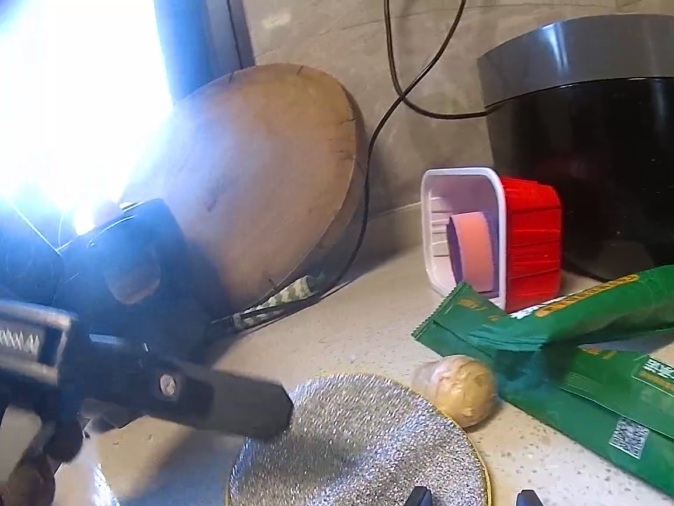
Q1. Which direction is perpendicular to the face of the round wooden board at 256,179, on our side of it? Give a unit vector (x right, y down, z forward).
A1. [-0.33, -0.08, -0.94]

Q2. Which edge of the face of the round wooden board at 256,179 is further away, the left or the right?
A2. The left edge

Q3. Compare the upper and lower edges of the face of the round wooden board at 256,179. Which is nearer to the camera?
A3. The lower edge

